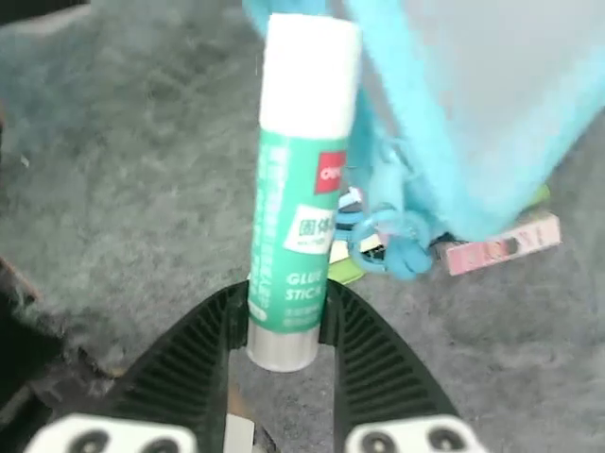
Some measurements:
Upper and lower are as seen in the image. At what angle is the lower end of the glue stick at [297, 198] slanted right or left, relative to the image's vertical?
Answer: 5 degrees left
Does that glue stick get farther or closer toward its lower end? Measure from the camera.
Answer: Farther
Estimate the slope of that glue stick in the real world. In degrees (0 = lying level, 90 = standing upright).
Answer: 9 degrees
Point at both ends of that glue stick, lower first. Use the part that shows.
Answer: [281, 371] and [314, 15]
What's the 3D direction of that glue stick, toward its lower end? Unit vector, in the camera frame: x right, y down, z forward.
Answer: (-0.09, 0.90, 0.43)
